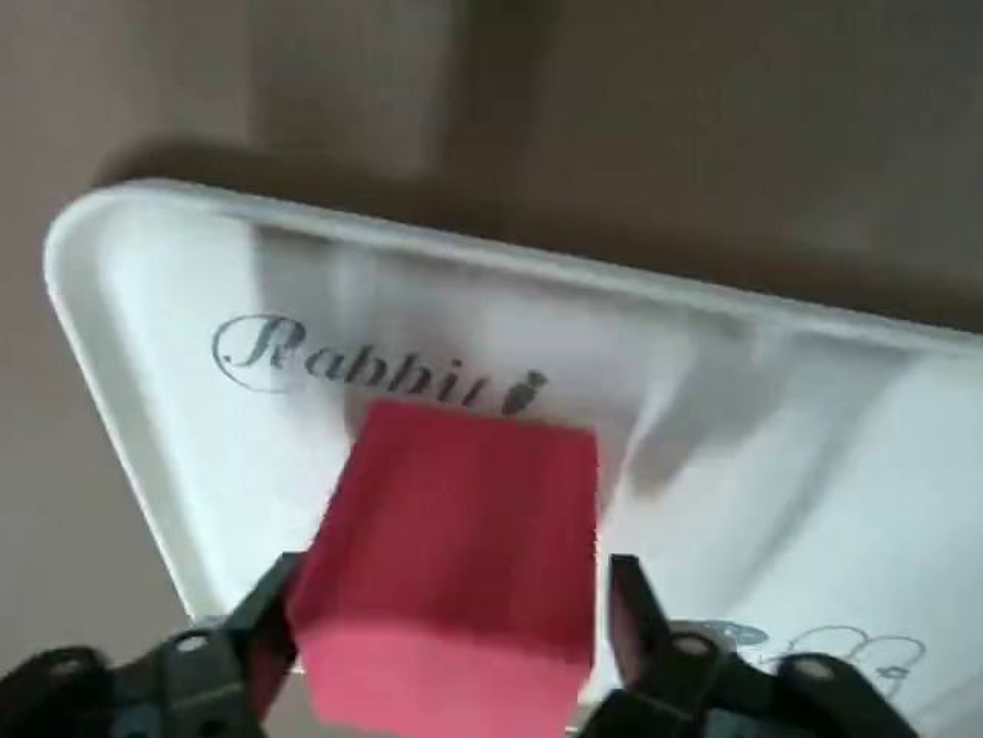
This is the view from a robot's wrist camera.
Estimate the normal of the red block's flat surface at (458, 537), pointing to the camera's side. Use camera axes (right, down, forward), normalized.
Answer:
x=0.08, y=-0.76, z=-0.65
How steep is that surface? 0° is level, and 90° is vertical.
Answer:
89°
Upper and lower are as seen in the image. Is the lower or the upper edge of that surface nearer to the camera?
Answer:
lower
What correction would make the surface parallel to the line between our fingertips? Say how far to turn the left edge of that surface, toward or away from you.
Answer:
turn it 5° away from me
